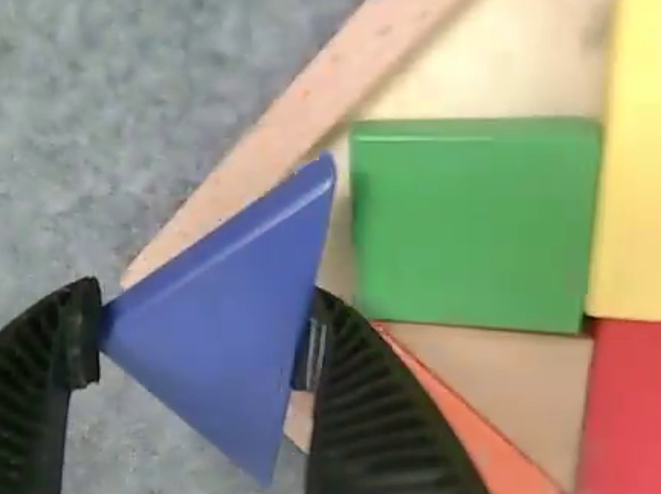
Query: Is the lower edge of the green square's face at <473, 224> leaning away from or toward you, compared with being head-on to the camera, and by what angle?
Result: 25° away
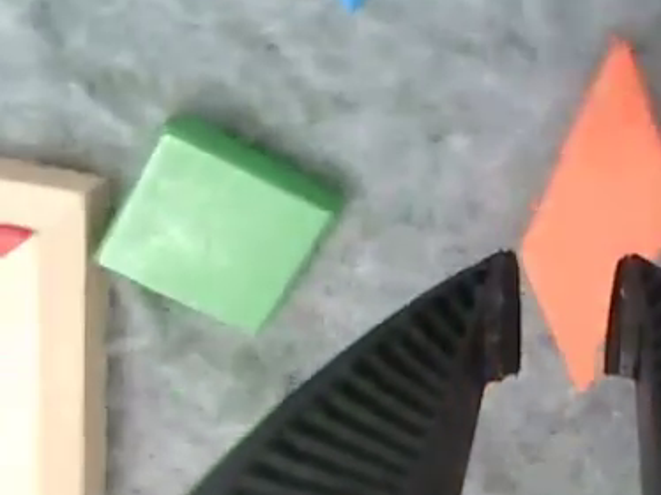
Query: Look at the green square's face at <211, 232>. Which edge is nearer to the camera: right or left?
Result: right
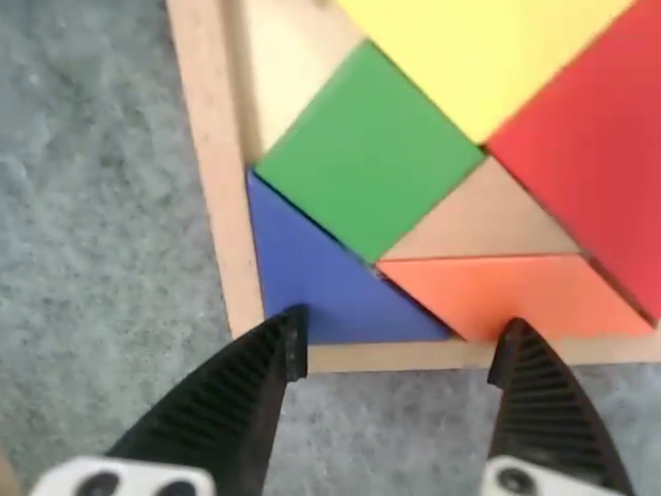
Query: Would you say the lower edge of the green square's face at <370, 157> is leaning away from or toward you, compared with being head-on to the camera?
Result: away
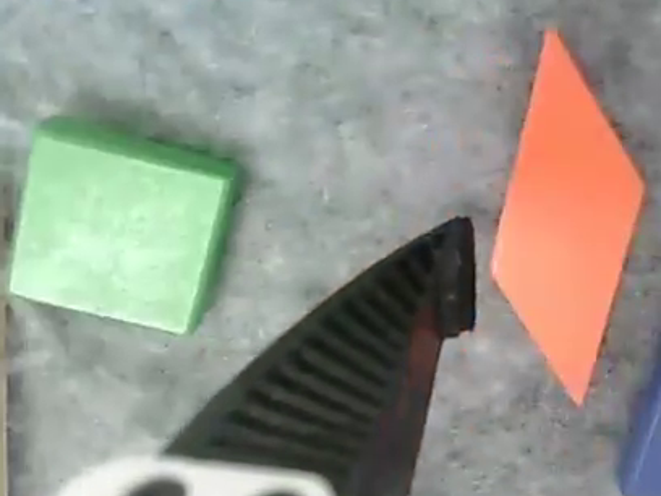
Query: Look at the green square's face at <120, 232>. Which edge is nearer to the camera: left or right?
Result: right
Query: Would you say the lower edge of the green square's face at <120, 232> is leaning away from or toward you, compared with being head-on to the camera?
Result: away
